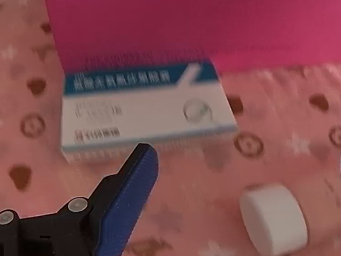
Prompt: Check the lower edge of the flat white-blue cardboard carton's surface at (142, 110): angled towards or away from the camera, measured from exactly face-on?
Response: Towards the camera

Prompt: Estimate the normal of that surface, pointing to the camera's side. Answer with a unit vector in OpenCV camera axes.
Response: [0.03, -0.53, -0.85]

